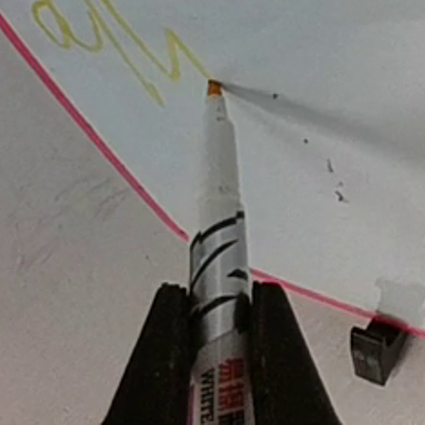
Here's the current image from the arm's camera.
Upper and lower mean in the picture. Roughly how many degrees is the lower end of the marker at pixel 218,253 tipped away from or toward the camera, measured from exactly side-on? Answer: 41° toward.
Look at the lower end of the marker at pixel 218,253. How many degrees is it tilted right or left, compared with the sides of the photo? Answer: 0°.
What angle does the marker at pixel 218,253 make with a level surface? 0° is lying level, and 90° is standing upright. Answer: 20°.
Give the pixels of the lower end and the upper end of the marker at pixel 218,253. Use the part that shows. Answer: 218,424 and 218,82
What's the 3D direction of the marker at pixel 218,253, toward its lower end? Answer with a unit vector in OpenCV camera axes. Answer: (-0.01, 0.75, -0.67)
